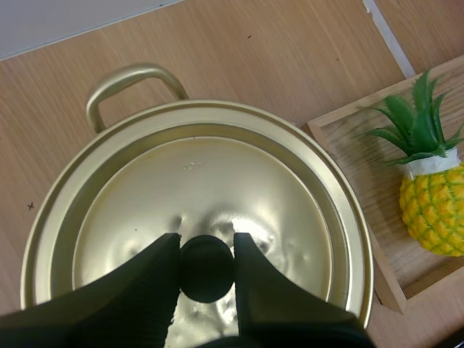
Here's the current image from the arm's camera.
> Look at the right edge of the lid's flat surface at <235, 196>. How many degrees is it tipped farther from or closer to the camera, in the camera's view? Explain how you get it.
Normal (right, down, forward): [0.07, -0.12, -0.99]
Result: 5 degrees farther from the camera
